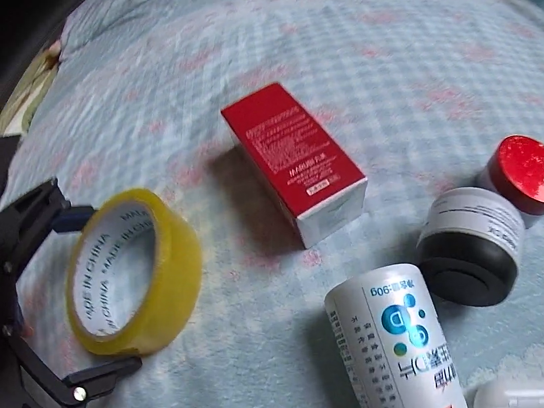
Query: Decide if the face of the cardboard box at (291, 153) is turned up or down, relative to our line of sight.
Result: up
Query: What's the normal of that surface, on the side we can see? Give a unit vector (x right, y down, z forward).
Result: [-0.22, -0.46, -0.86]
